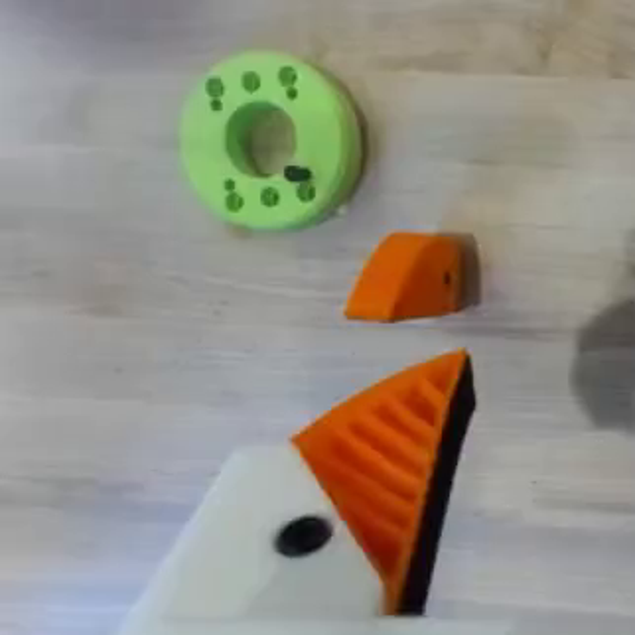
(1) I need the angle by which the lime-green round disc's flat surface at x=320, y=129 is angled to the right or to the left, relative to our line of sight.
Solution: 28 degrees left
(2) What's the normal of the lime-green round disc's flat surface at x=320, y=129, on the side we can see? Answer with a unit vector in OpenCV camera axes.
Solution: (-0.47, 0.06, -0.88)
